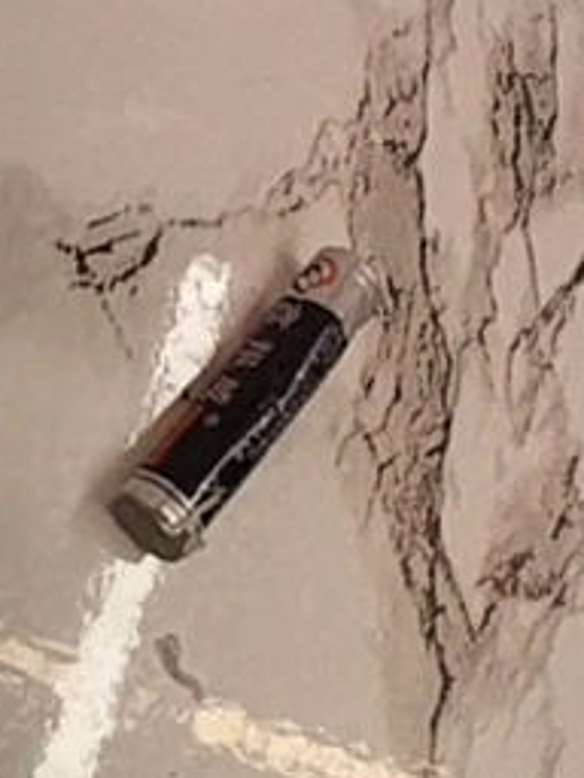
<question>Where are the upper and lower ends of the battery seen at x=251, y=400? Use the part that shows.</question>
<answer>x=364, y=258 and x=133, y=537</answer>
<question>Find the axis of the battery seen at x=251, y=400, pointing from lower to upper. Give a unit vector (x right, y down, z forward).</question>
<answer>[0.57, -0.67, 0.48]</answer>
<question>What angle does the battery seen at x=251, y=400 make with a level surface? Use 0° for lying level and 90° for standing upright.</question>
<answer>2 degrees.</answer>
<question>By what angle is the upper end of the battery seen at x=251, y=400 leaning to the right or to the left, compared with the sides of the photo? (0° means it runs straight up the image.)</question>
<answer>40 degrees to the right.</answer>
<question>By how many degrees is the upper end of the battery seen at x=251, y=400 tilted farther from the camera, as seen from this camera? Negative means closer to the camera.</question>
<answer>28</answer>
